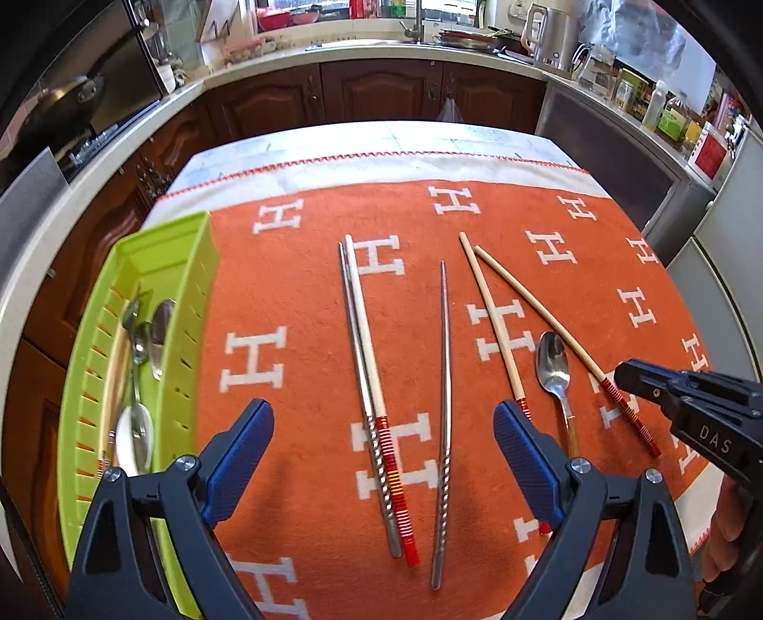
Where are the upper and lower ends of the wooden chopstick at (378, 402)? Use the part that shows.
(346, 234) and (413, 565)

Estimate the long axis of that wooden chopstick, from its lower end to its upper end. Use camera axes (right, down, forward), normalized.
[-0.19, -0.83, 0.53]

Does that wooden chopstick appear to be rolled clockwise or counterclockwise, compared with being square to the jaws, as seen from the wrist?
CCW

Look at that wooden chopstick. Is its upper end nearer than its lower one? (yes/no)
no

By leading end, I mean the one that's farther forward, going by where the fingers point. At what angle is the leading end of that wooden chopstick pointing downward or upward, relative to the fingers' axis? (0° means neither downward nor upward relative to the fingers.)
45° up

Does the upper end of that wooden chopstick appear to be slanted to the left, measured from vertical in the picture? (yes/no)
yes

